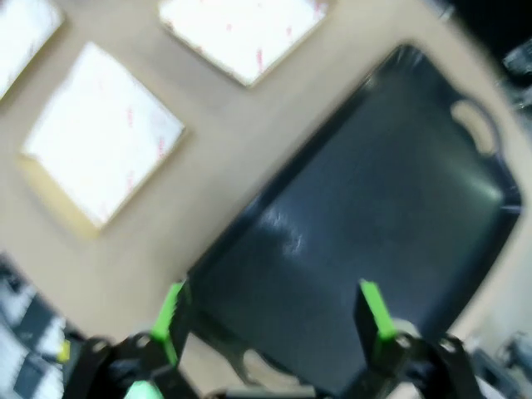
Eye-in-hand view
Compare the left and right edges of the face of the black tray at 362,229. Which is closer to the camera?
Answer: The left edge
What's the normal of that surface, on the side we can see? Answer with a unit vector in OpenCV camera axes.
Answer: [0.14, 0.06, -0.99]
